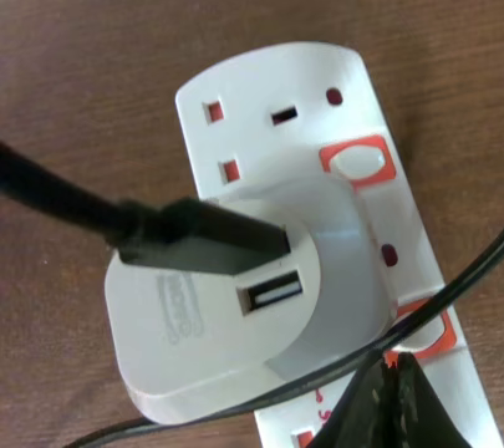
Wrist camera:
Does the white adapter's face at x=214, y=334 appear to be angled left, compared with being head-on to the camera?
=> Yep
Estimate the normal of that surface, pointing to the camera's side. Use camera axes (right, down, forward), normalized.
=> x=-0.44, y=-0.16, z=-0.88
